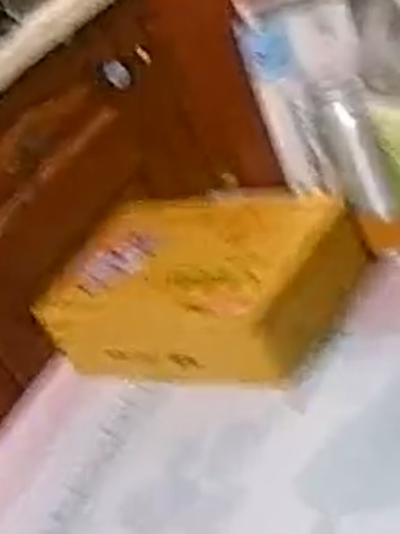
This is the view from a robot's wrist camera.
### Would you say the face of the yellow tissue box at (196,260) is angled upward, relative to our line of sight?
yes

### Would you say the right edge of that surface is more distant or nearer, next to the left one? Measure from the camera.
nearer

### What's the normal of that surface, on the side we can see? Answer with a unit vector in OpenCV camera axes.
[-0.45, -0.75, -0.48]

